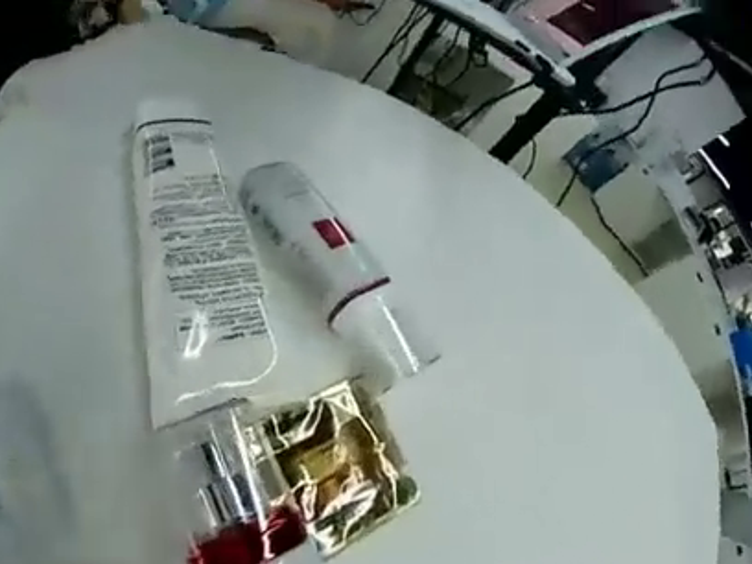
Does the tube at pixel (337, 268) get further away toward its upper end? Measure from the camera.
yes
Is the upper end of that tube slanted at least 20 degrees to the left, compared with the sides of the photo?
yes
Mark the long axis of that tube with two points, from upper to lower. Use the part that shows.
(255, 166) and (409, 377)
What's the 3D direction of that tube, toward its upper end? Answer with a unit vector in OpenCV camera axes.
(-0.55, -0.81, 0.20)
